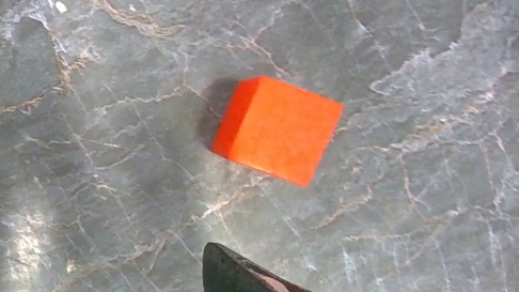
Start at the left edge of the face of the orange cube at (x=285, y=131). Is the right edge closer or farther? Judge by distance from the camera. farther
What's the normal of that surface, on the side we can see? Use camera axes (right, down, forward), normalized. x=0.28, y=0.11, z=-0.95
